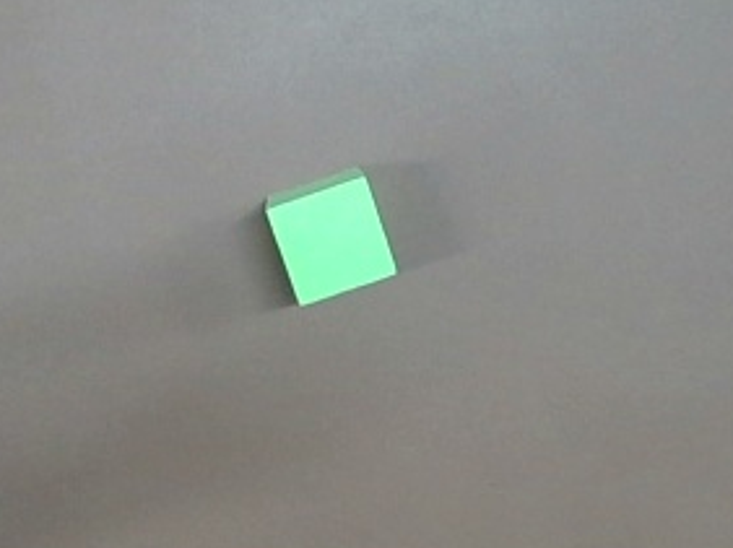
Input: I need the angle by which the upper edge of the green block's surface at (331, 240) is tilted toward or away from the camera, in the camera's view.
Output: toward by 7 degrees
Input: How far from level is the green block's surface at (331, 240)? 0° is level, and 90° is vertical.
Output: 1 degree
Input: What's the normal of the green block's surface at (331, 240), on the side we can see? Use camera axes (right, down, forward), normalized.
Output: [0.07, 0.15, -0.99]
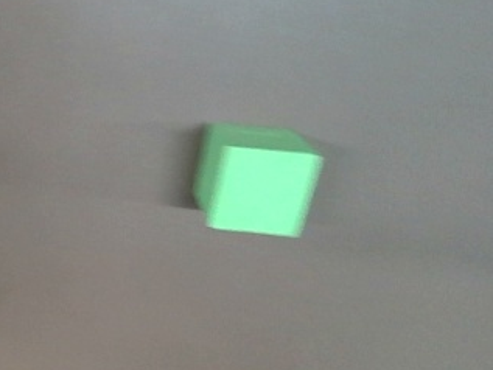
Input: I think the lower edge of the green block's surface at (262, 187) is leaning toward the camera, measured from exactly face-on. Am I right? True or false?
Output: false
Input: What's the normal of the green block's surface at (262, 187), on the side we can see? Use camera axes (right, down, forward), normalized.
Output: [0.28, 0.32, -0.90]
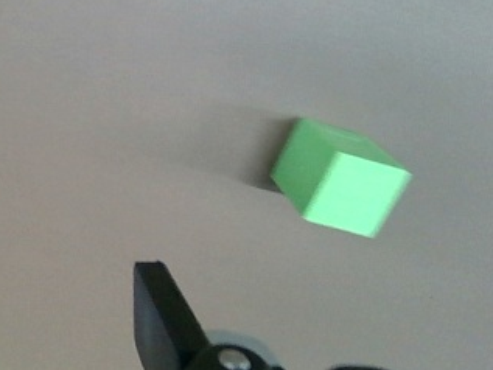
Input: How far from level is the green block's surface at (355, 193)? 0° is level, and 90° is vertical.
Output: 0 degrees
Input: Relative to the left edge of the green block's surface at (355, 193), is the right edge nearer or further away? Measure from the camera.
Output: further away
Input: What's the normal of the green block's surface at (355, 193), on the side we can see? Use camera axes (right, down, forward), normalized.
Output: [0.38, 0.50, -0.78]
